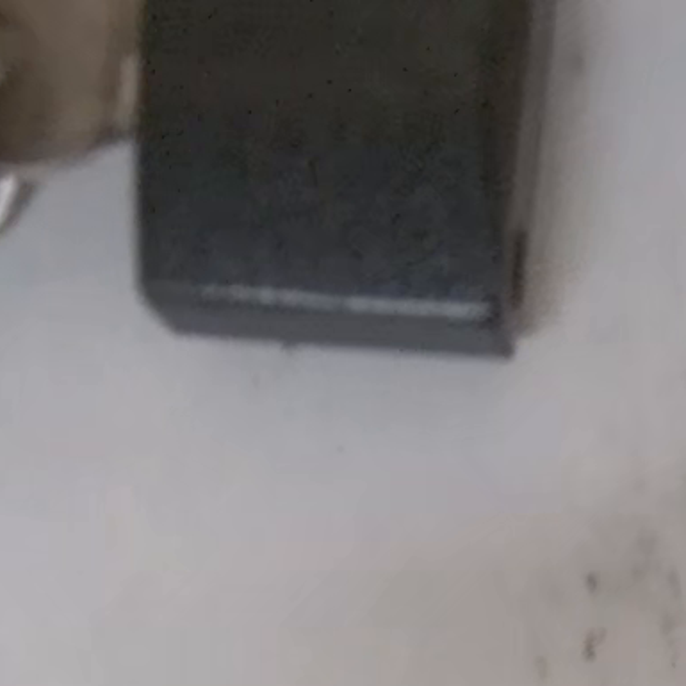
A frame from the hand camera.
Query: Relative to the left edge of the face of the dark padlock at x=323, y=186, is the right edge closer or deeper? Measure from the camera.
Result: Closer
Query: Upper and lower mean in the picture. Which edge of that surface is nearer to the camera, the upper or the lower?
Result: The lower edge
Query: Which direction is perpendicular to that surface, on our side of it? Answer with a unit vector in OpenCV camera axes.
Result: (-0.33, -0.23, -0.92)
